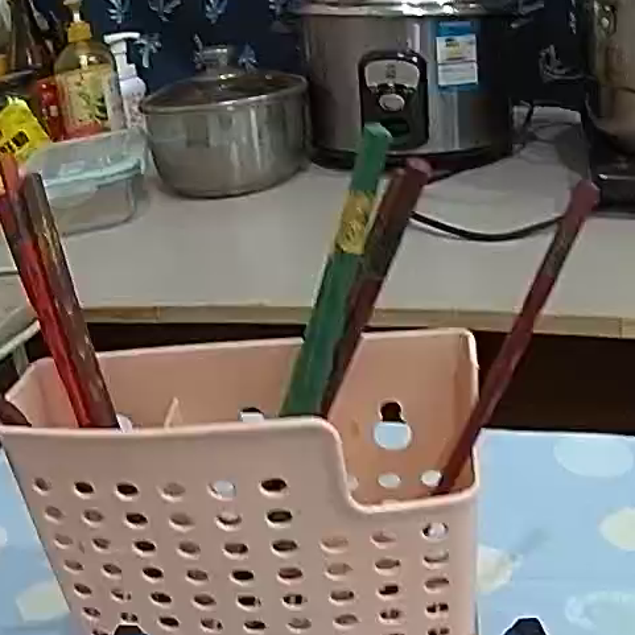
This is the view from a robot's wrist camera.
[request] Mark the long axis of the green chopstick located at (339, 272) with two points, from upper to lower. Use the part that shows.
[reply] (382, 125) and (297, 420)
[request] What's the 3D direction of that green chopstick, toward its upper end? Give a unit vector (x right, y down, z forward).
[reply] (0.23, -0.85, -0.48)
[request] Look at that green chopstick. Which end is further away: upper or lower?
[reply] the lower end
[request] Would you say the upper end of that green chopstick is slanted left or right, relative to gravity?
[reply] right
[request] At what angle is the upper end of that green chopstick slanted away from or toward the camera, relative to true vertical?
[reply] 4 degrees toward the camera
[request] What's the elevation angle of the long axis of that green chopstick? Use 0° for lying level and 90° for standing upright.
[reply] 70 degrees
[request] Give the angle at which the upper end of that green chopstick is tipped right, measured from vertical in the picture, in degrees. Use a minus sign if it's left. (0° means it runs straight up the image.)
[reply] 16
